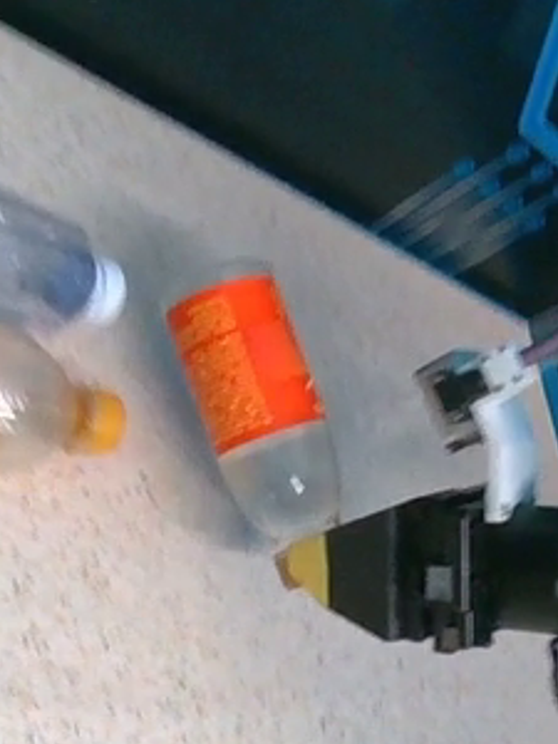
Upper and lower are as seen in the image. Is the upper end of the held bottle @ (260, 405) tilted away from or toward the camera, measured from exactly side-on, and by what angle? 2° away
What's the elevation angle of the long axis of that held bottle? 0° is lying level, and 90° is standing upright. 8°
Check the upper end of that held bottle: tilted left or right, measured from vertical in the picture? Left
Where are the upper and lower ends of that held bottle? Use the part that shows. (215, 271) and (304, 535)
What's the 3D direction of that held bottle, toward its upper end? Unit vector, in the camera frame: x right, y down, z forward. x=-0.31, y=-0.95, z=0.06
